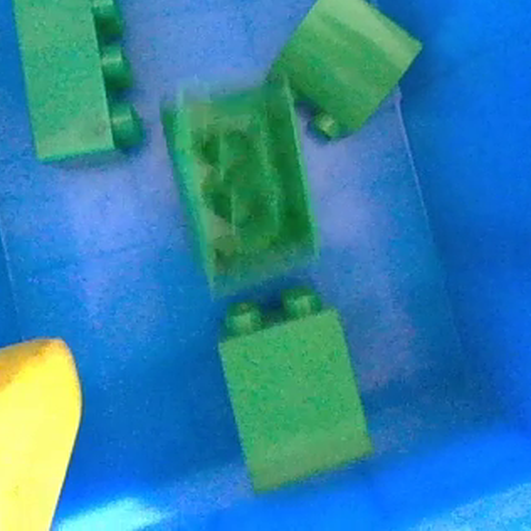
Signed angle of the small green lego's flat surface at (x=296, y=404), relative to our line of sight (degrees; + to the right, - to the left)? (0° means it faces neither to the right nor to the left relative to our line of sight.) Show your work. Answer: Normal (right, down, forward): [0.06, 0.08, -1.00]
Result: 7
